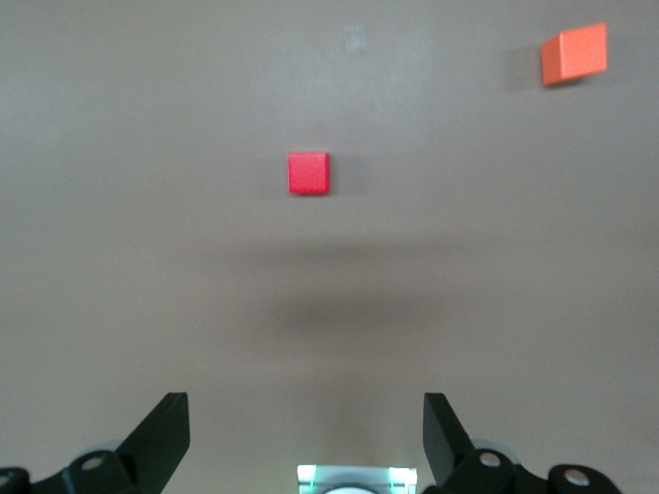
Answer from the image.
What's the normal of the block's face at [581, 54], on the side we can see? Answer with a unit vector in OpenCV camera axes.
x=-0.08, y=0.25, z=-0.97
